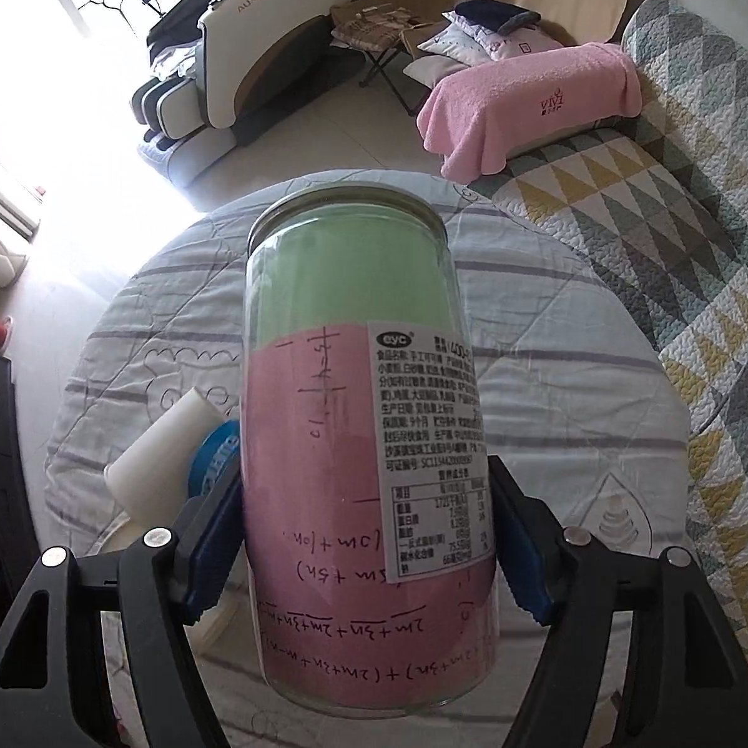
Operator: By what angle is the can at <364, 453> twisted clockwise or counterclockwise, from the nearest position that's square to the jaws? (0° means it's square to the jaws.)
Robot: CCW by 3°
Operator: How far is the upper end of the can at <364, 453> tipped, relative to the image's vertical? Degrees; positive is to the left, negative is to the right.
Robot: 3
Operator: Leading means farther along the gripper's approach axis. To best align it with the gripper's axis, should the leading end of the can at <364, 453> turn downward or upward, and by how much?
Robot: Turn it down by 59°
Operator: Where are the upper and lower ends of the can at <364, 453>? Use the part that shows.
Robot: <351, 183> and <378, 717>
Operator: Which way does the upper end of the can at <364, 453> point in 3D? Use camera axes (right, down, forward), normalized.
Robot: (-0.06, -0.97, 0.26)
